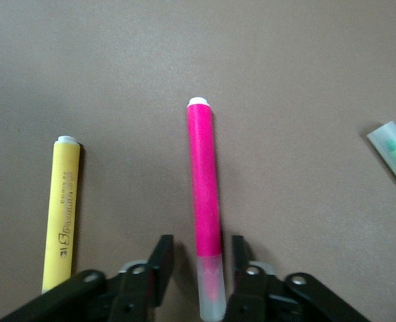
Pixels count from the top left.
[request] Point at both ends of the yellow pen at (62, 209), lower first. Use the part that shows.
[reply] (56, 290) and (68, 136)
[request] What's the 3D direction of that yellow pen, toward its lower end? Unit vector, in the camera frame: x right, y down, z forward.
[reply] [-0.01, 0.99, -0.16]
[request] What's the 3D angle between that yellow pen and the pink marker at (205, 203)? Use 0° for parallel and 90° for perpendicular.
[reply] 5 degrees
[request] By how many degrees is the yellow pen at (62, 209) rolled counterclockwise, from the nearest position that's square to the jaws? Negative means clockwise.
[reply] -1
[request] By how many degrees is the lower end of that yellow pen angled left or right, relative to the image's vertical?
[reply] 5 degrees left
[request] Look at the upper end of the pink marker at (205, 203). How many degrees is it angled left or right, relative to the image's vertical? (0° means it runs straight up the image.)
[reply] 5 degrees left
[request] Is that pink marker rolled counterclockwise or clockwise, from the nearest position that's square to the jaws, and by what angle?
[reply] 4 degrees counterclockwise
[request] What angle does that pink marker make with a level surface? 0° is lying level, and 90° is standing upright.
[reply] 3 degrees
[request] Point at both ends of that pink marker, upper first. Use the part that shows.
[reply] (196, 97) and (214, 321)
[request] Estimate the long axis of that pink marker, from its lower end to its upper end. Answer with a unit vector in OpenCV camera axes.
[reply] [-0.08, -0.99, 0.13]
